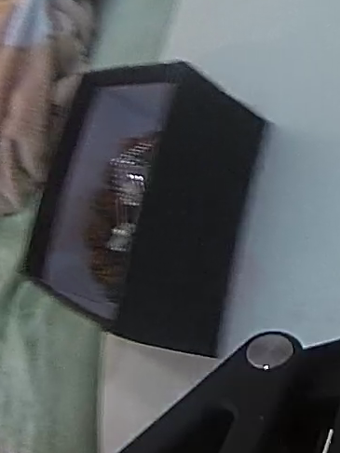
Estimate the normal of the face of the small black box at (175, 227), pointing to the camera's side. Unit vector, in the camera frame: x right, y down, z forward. x=0.57, y=0.10, z=-0.82
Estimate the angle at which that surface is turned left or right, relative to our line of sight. 35 degrees right
